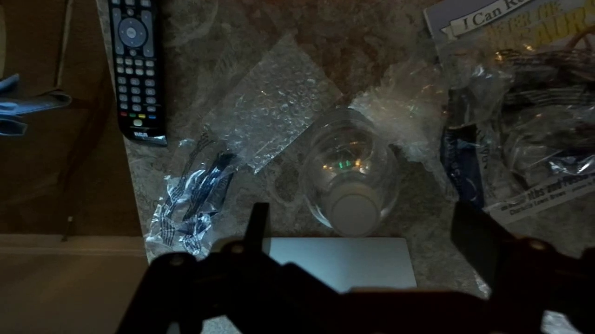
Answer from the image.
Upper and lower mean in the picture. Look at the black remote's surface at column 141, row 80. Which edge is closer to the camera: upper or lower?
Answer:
upper
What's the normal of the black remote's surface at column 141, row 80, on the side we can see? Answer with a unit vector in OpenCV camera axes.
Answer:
[-0.05, 0.37, -0.93]
